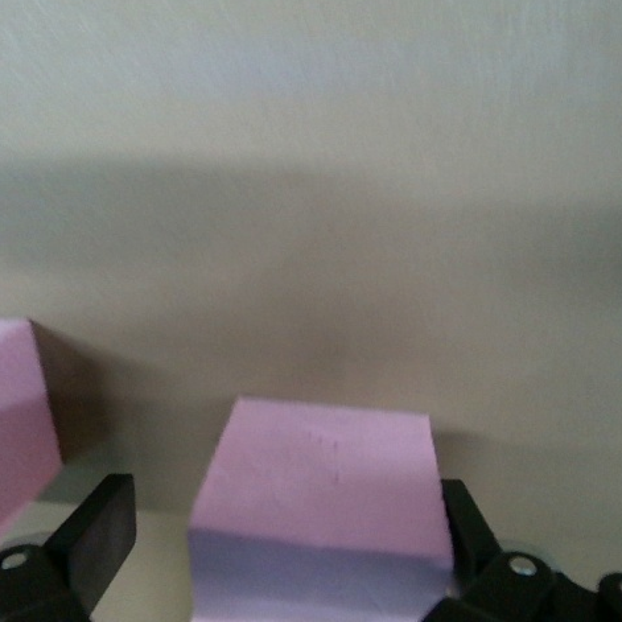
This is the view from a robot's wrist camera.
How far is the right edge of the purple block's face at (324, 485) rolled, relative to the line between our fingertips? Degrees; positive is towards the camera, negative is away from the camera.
-5
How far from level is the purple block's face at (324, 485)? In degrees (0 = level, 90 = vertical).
84°
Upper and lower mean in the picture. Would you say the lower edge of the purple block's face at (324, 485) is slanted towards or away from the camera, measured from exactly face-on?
towards
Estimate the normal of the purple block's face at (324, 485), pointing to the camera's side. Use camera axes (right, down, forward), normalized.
(0.06, -0.89, -0.46)
